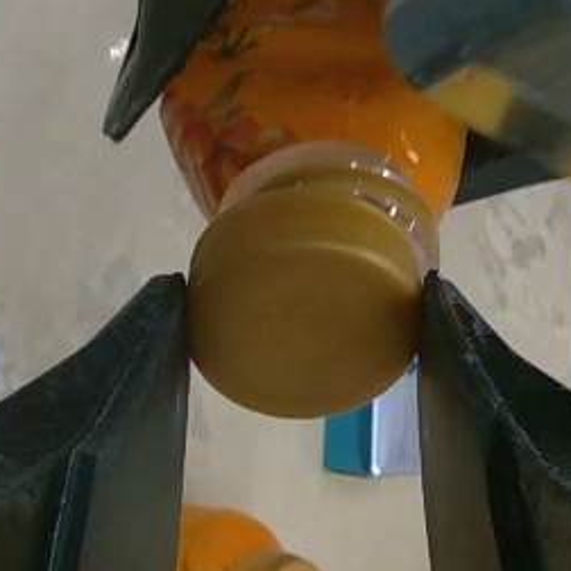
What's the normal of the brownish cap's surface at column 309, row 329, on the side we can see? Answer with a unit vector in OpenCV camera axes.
(-0.03, 0.59, -0.81)
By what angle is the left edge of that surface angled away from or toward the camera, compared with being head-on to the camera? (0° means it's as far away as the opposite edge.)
0°
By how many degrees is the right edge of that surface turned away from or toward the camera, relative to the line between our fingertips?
0°
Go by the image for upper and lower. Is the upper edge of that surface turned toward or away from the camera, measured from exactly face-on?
toward
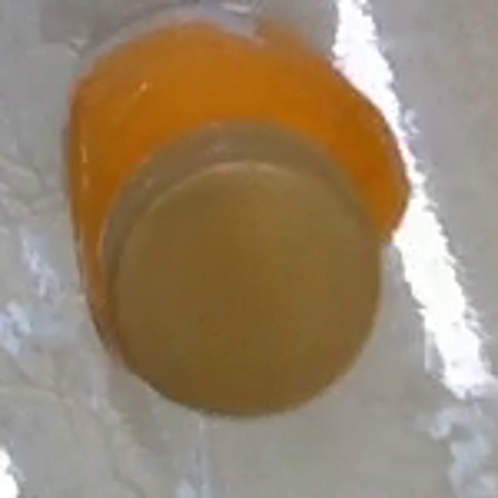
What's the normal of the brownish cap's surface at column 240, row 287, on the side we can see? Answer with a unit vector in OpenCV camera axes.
(0.10, 0.24, -0.97)
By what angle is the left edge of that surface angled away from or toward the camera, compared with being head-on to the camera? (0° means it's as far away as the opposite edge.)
5° toward
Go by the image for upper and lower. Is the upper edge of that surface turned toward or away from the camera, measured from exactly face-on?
toward
